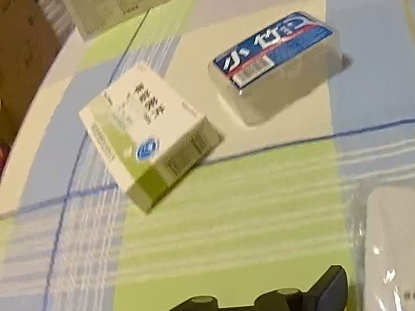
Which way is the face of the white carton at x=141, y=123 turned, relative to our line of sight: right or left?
Left.
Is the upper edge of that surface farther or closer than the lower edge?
Farther.
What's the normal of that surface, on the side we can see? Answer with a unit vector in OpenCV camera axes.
[-0.41, -0.60, -0.69]
